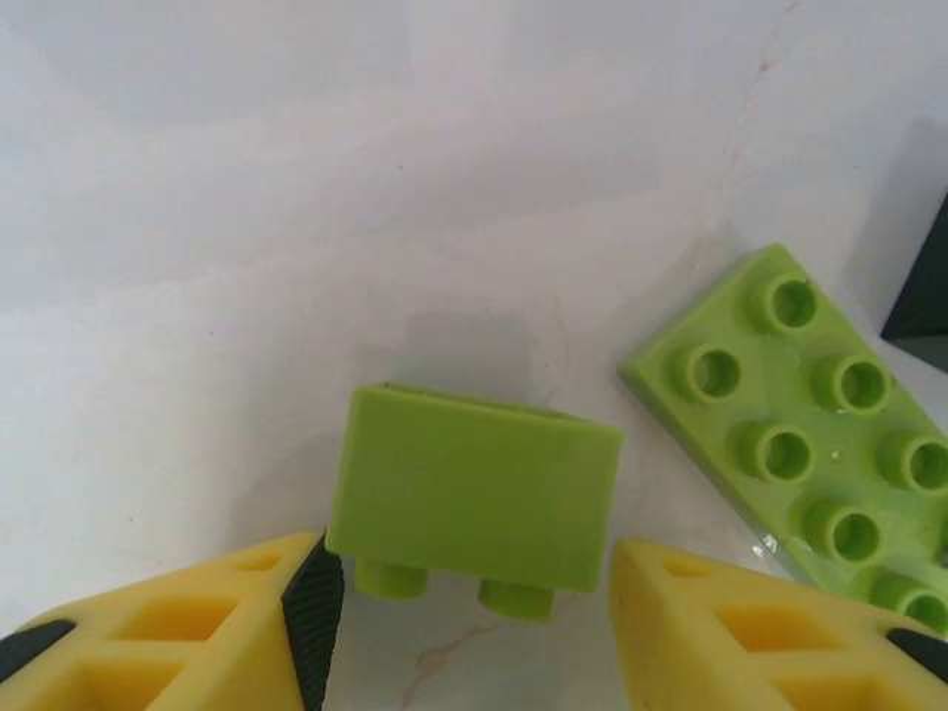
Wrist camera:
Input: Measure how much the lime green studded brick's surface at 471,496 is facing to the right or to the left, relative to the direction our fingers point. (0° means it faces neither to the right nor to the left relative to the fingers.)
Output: right by 4 degrees
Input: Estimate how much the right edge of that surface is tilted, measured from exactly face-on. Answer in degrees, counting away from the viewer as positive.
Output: 3
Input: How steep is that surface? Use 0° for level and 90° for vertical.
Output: 1 degree
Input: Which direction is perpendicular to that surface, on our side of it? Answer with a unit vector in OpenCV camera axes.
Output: [0.05, -0.02, -1.00]
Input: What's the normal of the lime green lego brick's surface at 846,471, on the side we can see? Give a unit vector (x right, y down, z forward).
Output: [-0.03, 0.02, -1.00]
